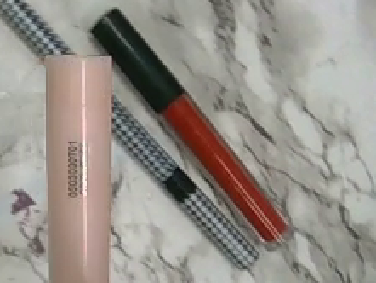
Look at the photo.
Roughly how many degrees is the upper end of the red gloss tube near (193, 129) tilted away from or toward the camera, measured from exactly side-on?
6° toward
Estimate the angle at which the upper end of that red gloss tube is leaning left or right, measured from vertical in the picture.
38° left
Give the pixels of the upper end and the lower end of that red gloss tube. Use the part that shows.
(104, 16) and (279, 239)
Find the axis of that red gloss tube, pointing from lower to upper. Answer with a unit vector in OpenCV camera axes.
[-0.62, -0.78, -0.11]
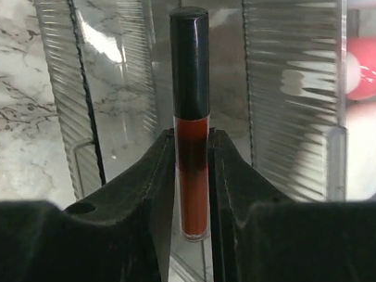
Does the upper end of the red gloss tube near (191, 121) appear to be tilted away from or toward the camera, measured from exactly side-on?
toward
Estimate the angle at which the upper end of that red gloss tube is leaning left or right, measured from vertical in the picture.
1° left
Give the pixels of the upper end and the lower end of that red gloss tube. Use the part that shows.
(189, 7) and (193, 240)
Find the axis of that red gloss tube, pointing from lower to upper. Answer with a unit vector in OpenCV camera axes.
[-0.02, -0.89, -0.46]
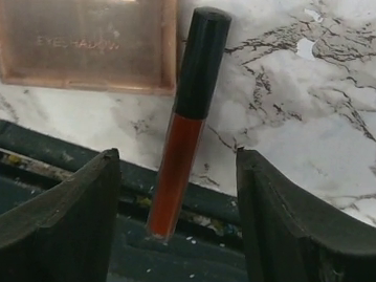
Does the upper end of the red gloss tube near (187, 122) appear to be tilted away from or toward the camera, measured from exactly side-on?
toward
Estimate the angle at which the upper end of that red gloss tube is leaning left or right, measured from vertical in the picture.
13° right
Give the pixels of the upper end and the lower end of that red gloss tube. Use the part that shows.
(214, 8) and (159, 239)
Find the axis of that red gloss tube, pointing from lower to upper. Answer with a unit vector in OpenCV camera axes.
[0.20, -0.81, -0.54]
